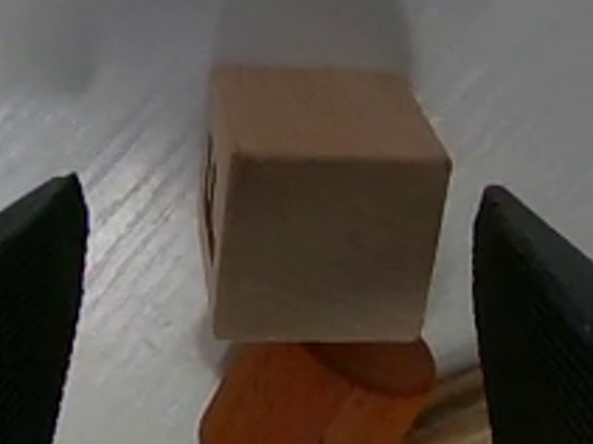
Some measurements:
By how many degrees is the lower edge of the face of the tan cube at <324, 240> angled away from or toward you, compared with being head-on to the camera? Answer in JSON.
{"direction": "away", "degrees": 33}
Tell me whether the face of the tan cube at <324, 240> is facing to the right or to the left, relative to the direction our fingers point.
Right.
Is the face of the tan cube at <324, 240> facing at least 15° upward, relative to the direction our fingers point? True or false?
True.
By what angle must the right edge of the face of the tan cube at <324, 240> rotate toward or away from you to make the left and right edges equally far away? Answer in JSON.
{"turn": "toward", "degrees": 11}
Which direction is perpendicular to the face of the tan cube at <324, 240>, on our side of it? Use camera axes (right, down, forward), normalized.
[0.14, 0.52, -0.84]
